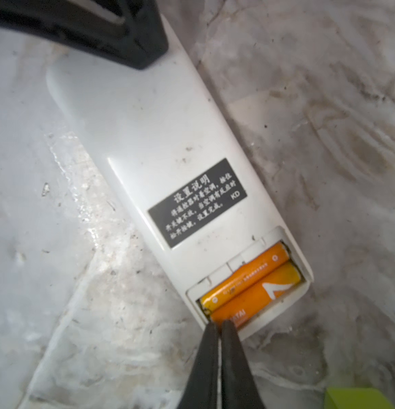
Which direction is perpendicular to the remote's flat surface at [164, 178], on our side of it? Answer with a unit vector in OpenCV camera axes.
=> (-0.01, 0.04, -1.00)
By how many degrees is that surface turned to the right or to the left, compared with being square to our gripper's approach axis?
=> 5 degrees right
